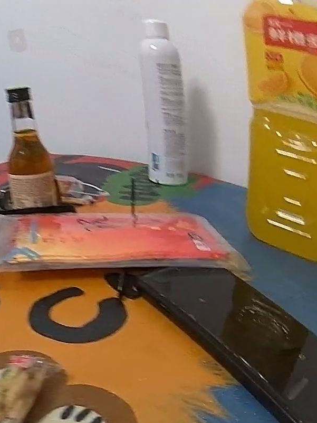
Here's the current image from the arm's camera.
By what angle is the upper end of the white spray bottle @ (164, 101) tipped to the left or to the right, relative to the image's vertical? Left by 6 deg.
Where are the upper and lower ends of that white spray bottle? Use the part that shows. (152, 19) and (169, 185)
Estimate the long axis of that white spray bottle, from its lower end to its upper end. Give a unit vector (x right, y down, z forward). (0.03, -0.95, -0.30)
